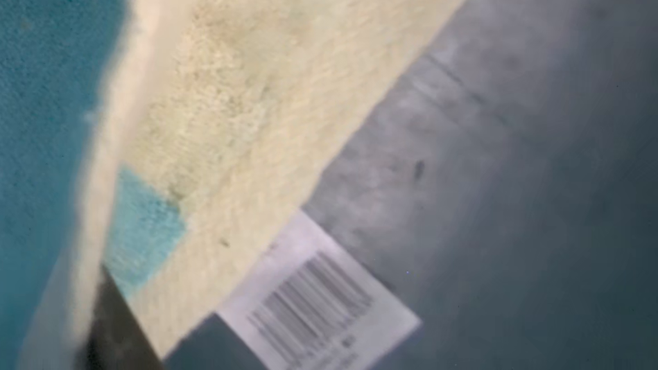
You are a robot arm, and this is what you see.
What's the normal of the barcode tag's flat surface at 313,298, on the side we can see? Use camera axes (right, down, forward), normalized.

x=0.33, y=0.35, z=-0.88

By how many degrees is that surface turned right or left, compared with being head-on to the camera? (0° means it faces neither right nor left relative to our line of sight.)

18° right

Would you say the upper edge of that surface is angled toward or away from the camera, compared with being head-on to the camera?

toward

